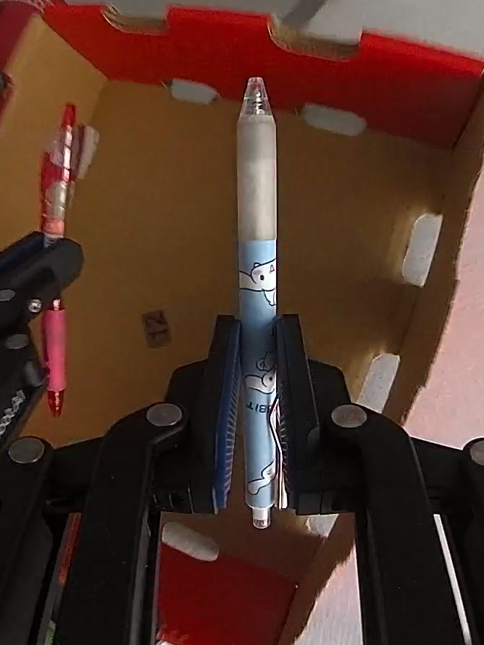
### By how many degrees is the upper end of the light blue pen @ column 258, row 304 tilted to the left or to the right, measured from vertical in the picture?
0 degrees.

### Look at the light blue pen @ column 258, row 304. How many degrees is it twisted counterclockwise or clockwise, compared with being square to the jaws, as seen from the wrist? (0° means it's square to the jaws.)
Counterclockwise by 1 degree.

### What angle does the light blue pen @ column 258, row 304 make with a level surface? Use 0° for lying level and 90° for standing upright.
13 degrees.

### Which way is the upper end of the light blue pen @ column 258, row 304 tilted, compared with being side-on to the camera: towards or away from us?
Towards us.

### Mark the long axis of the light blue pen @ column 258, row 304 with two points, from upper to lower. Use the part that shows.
column 257, row 77 and column 260, row 528

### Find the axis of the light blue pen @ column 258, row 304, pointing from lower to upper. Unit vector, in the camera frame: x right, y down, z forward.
[-0.01, -0.97, -0.25]

